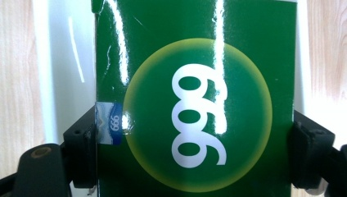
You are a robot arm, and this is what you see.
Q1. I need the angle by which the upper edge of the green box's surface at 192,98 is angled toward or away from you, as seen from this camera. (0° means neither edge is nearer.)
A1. 4 degrees toward

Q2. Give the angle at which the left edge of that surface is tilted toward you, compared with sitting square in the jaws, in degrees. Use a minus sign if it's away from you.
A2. 1

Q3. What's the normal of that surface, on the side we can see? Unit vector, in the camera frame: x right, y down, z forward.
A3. [0.03, 0.07, -1.00]

